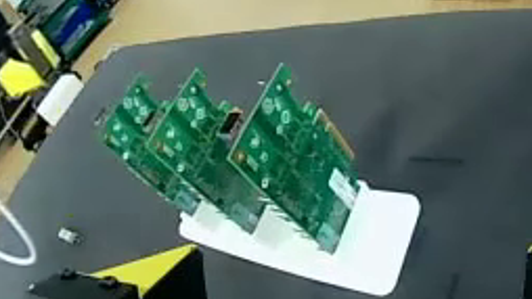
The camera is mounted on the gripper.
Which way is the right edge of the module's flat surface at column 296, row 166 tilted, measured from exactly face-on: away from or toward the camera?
Away from the camera
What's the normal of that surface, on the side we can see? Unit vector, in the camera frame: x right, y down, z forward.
[0.69, 0.12, -0.71]
